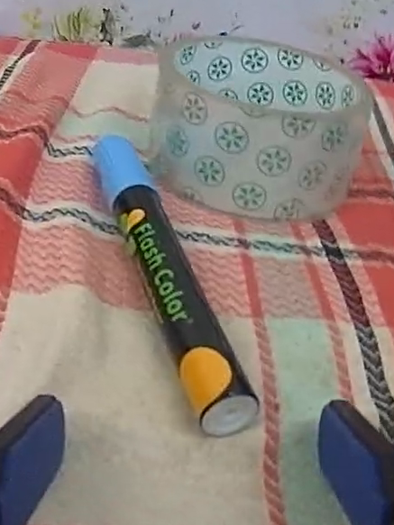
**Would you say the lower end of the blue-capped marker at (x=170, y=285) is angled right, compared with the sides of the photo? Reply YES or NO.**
YES

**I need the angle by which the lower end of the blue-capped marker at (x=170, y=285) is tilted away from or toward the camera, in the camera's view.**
Toward the camera by 51°.

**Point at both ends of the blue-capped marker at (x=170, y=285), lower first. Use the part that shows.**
(x=236, y=432) and (x=105, y=136)

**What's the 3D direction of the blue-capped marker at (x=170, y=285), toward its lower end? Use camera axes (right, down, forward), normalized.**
[0.30, 0.60, -0.74]

